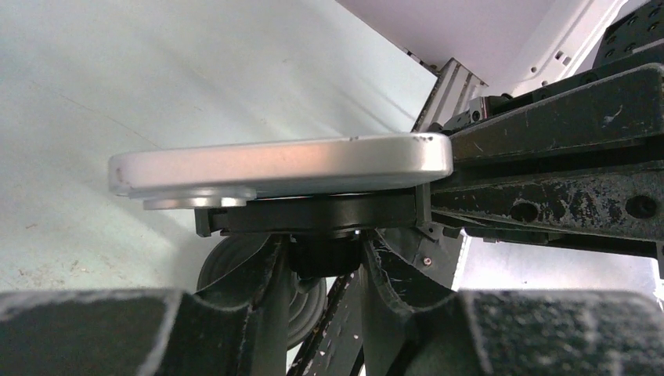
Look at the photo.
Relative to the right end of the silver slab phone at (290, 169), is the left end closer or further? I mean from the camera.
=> Further
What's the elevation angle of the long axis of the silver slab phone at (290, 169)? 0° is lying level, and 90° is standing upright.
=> 29 deg
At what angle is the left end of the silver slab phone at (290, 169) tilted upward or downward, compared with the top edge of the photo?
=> 7 deg down
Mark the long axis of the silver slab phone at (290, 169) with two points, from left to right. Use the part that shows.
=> (110, 190) and (451, 151)
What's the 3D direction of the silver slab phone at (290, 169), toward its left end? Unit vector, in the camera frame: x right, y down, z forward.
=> [-0.99, 0.11, 0.07]
